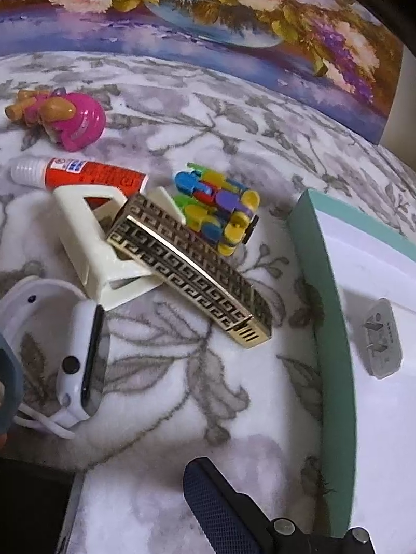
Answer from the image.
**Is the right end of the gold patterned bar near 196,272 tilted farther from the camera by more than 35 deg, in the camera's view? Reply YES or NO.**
NO

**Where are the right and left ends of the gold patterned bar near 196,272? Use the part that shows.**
267,340 and 118,211

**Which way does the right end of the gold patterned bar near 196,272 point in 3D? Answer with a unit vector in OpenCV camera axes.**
(0.69, 0.60, 0.40)

